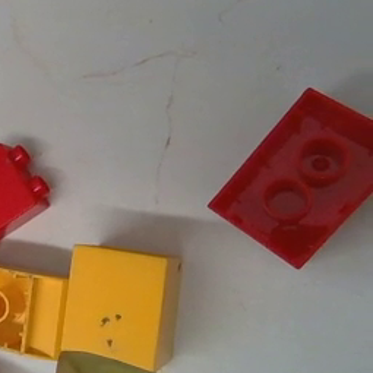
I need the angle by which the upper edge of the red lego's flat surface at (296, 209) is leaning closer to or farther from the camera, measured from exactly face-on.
6 degrees farther.
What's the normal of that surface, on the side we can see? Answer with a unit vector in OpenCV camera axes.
x=-0.19, y=-0.14, z=-0.97
